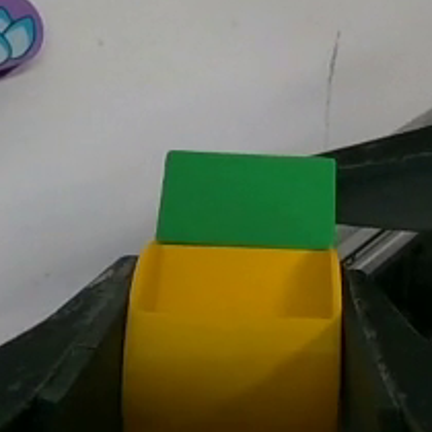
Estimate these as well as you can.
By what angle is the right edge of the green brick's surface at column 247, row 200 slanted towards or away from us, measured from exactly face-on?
0°
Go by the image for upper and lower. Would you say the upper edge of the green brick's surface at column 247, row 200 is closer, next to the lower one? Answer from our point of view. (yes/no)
no
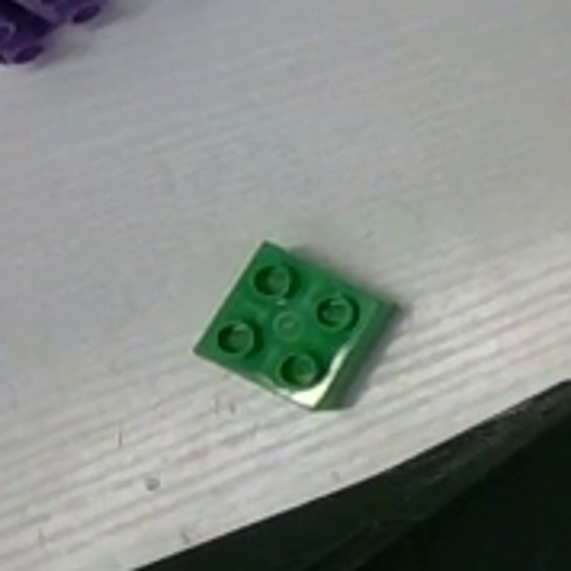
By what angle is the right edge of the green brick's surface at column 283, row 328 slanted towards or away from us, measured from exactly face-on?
towards us by 13°
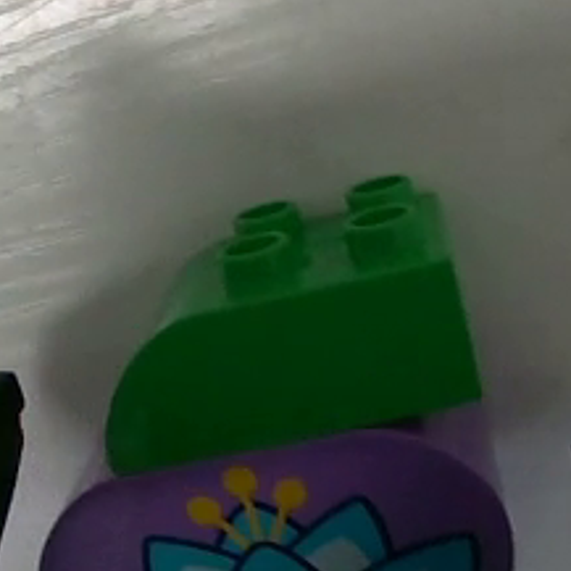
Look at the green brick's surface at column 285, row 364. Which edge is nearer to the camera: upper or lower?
the upper edge
